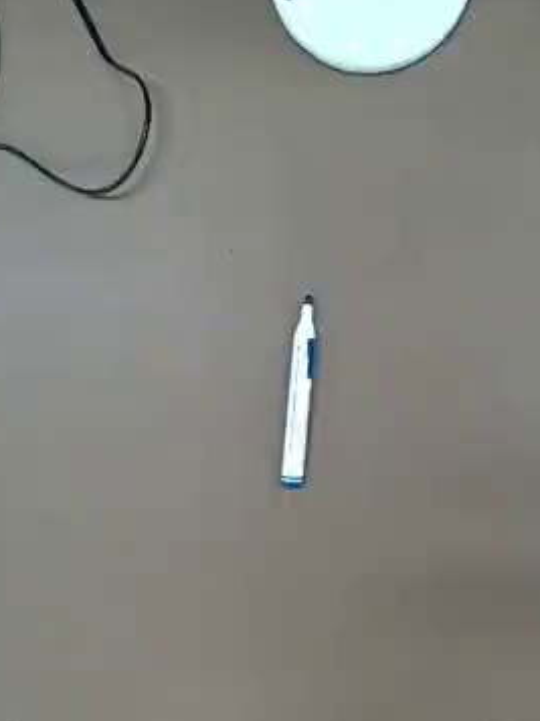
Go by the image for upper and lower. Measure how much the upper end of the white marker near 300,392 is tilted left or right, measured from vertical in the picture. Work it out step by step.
Ends: upper 309,294; lower 292,487
Result: right by 5°
